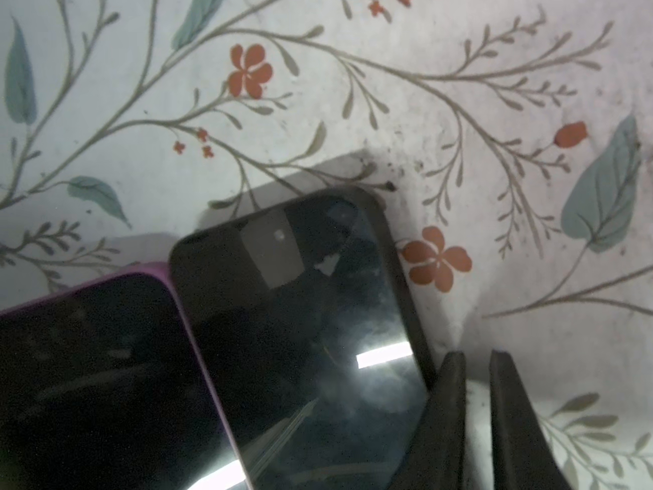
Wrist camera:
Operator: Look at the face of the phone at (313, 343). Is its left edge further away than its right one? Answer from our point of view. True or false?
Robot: true
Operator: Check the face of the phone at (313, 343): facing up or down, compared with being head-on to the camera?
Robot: down
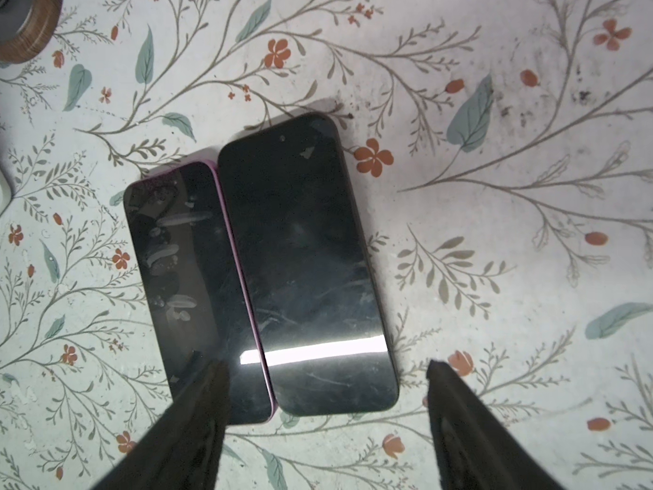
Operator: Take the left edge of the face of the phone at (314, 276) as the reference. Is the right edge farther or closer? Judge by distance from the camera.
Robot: closer
